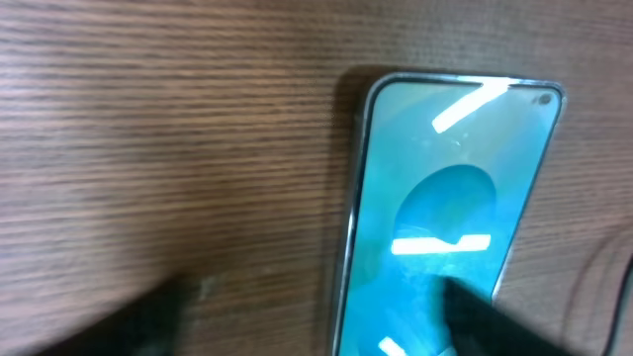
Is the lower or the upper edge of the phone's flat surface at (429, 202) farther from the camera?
Lower.

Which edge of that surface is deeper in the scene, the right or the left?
Right.

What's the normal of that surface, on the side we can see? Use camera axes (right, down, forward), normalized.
(0.24, 0.36, -0.90)

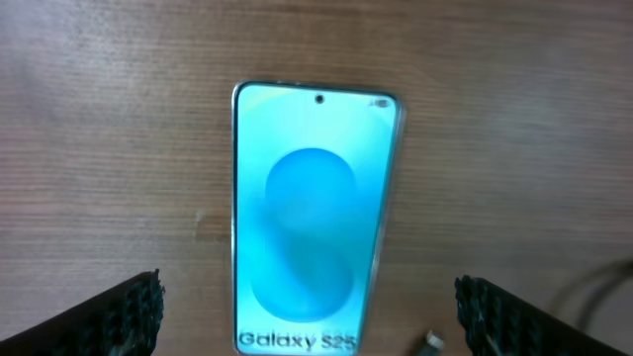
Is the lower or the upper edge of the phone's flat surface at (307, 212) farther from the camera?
Lower.

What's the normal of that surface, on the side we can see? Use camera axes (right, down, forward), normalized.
(0.06, 0.33, -0.94)

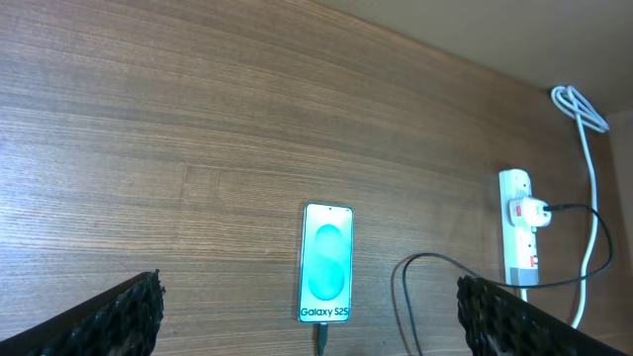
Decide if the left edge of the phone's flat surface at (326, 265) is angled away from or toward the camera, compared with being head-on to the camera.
Toward.

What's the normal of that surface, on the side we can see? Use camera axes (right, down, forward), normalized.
(0.37, -0.20, -0.90)

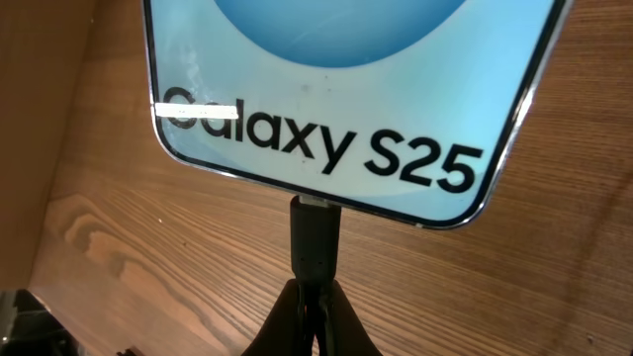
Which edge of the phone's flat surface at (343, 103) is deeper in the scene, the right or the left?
Left.

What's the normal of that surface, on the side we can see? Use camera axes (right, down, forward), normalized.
(-0.29, 0.30, -0.91)

